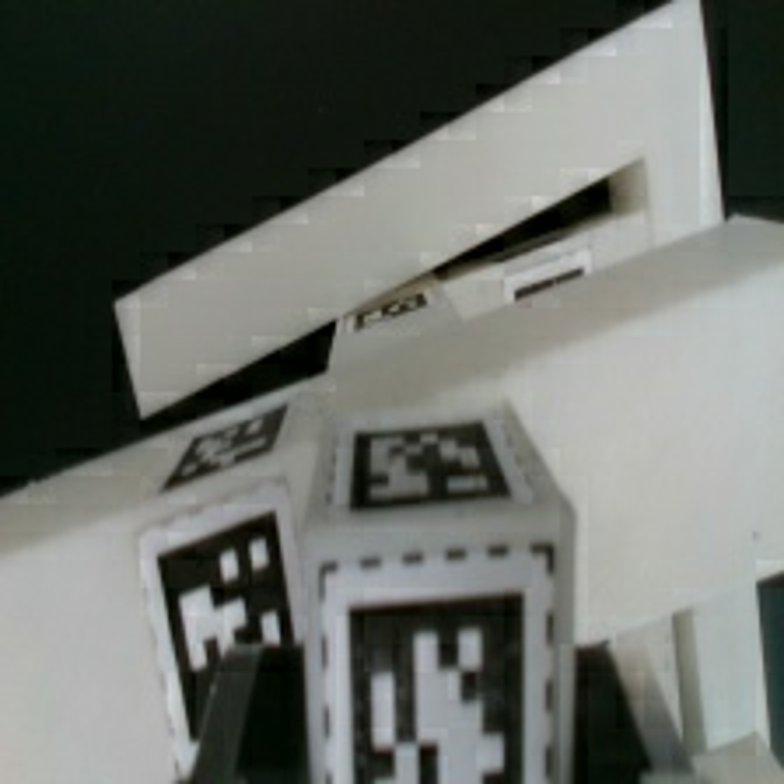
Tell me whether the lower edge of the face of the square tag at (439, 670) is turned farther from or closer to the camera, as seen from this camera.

farther

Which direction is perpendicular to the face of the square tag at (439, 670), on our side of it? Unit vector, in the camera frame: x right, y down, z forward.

[0.03, 0.21, -0.98]

